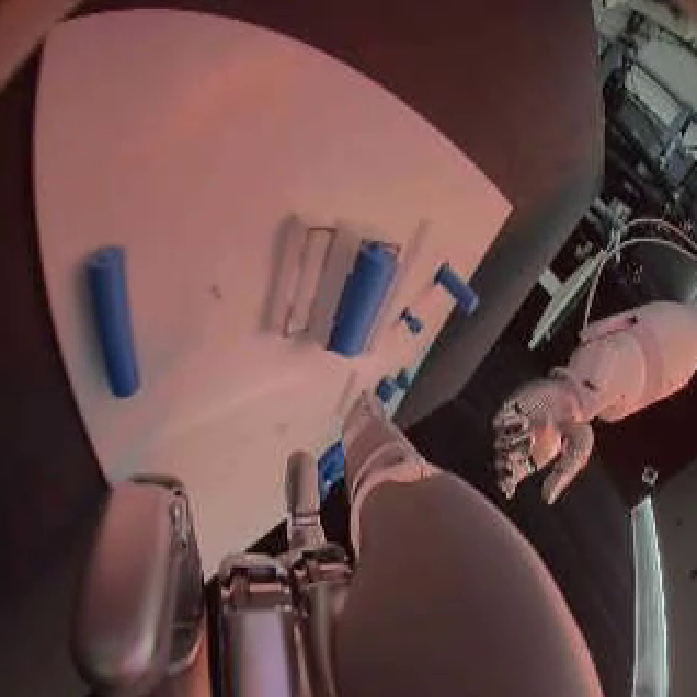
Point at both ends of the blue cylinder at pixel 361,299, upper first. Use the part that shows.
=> 383,244 and 342,354
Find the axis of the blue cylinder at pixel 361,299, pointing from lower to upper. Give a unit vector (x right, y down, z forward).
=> (0.34, -0.77, -0.54)
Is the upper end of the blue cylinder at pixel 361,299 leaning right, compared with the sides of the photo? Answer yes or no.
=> Yes.
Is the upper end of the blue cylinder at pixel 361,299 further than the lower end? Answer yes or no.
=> No.
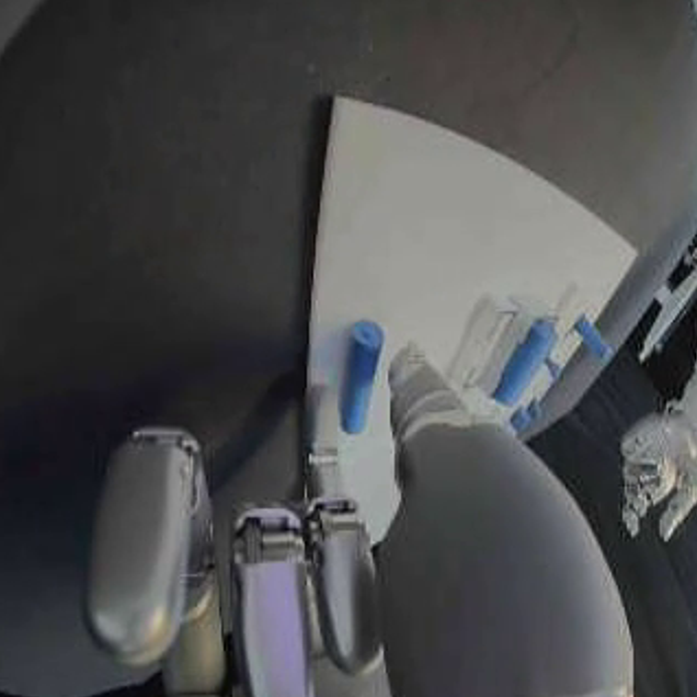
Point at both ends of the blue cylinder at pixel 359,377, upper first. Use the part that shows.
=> 368,320 and 350,433
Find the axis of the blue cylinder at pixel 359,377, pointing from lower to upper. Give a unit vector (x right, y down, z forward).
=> (0.12, -0.80, -0.59)
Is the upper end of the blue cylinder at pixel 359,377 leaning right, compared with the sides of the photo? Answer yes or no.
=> Yes.
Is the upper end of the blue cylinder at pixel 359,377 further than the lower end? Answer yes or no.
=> No.
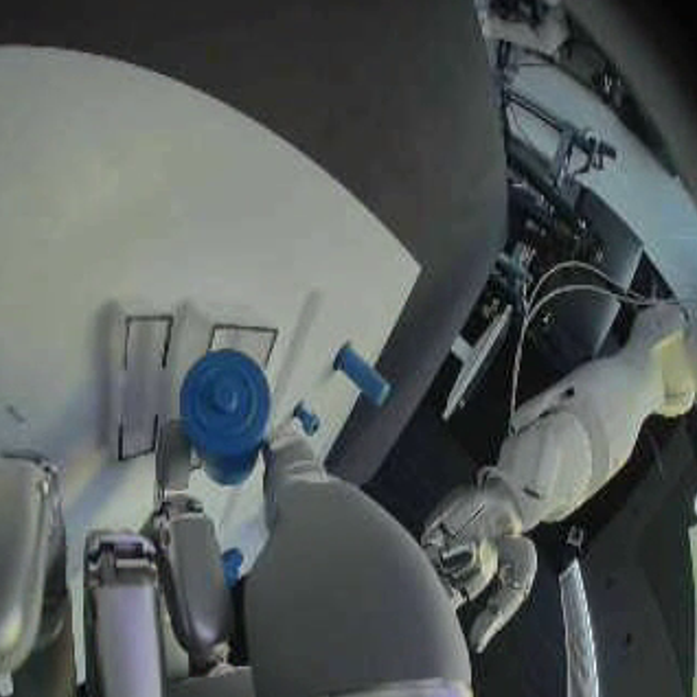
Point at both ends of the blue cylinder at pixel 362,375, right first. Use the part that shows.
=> 386,399 and 338,351
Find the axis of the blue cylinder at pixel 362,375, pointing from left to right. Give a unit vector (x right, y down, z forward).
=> (0.76, 0.57, -0.32)
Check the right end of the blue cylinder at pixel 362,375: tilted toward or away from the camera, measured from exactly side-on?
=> Toward.
